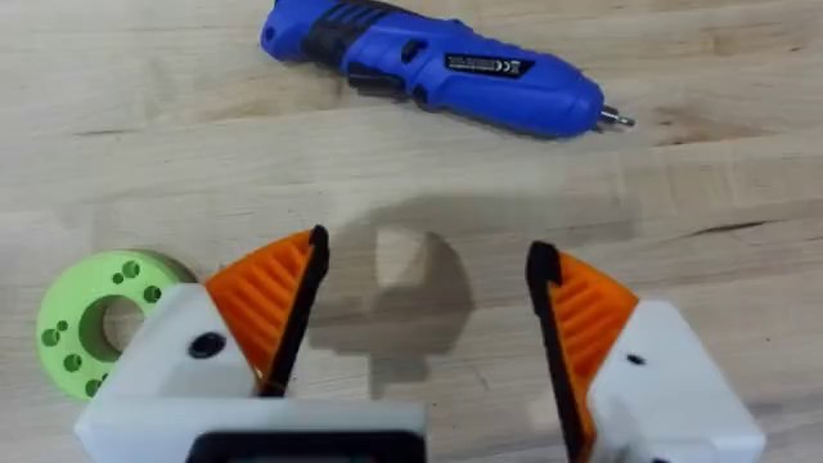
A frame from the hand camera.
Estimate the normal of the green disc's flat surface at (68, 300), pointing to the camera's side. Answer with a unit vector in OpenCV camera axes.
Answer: [0.00, -0.07, -1.00]
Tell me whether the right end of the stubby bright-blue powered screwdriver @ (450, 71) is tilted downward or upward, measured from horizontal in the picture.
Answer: Downward
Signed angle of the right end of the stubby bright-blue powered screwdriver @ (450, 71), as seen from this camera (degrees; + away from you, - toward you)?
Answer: -3
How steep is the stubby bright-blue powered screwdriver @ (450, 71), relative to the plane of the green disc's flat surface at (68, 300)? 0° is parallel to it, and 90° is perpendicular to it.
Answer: 1 degree
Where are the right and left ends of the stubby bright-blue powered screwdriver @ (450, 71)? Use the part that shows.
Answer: (634, 122) and (263, 19)
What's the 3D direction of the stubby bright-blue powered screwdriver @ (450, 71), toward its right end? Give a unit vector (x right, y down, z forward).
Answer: [0.96, 0.28, -0.03]
